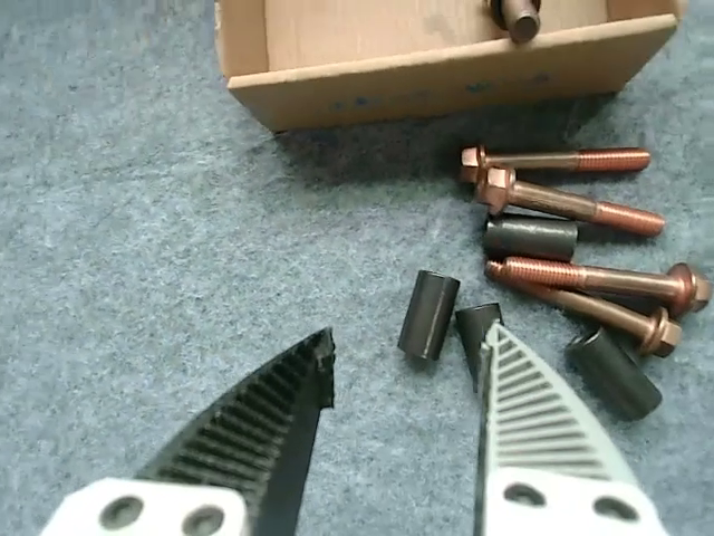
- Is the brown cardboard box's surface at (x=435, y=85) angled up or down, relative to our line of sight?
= Down
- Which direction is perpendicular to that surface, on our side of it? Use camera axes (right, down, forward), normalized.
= (0.07, 1.00, -0.07)
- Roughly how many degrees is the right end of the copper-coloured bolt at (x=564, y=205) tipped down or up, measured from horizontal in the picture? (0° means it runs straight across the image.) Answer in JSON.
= {"direction": "down", "degrees": 13}
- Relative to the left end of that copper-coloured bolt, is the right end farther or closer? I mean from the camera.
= Farther
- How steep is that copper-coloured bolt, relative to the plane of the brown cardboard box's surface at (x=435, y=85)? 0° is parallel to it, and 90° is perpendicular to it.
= 15°
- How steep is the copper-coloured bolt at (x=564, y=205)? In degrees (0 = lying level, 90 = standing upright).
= 17°
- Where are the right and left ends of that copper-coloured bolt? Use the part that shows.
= (x=662, y=227) and (x=477, y=185)
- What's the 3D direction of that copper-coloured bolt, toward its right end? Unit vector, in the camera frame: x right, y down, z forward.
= (0.97, 0.20, 0.13)
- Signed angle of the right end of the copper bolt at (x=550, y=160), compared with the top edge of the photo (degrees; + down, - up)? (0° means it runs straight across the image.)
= 0
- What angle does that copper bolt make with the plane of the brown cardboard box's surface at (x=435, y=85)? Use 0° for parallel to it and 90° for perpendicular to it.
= 4°
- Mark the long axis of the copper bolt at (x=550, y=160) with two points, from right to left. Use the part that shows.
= (x=649, y=160) and (x=462, y=161)
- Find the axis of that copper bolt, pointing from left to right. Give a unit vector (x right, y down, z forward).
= (1.00, 0.00, -0.03)
